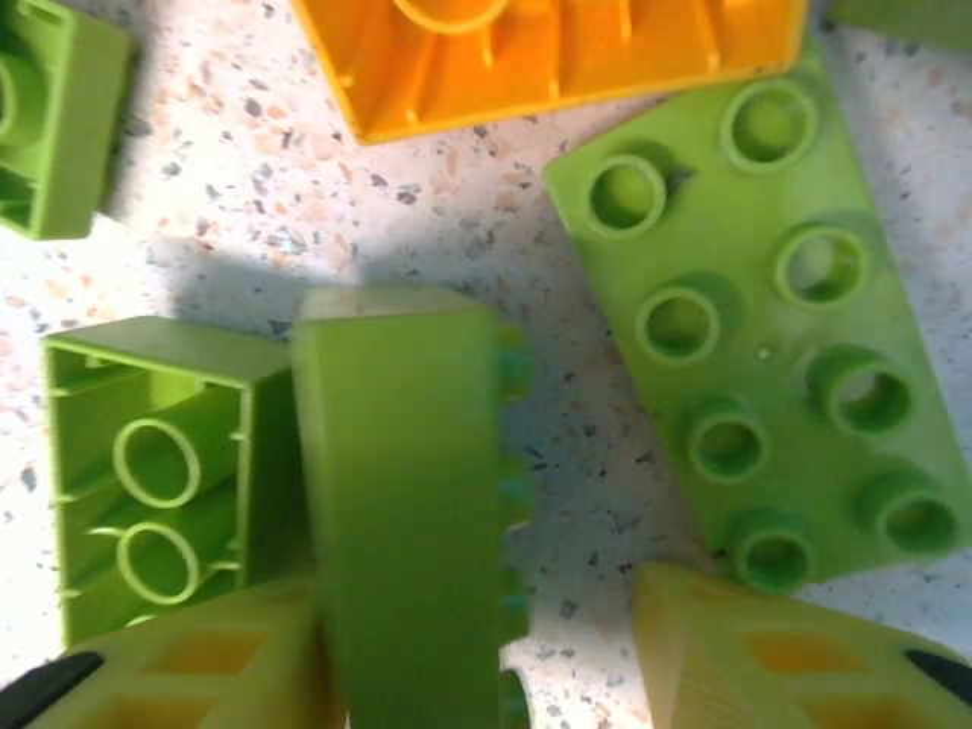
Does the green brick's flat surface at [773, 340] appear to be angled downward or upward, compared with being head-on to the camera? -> Downward
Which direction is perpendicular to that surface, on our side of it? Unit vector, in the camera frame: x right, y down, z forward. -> x=-0.22, y=0.25, z=-0.94
